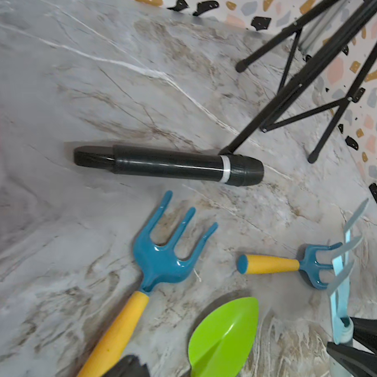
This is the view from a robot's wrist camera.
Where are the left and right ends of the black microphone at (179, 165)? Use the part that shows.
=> (73, 154) and (263, 173)
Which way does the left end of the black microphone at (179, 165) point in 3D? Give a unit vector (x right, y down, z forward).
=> (-0.96, -0.04, -0.28)
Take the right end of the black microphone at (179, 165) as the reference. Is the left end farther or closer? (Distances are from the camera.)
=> closer
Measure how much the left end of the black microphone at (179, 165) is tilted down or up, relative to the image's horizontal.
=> up by 6°
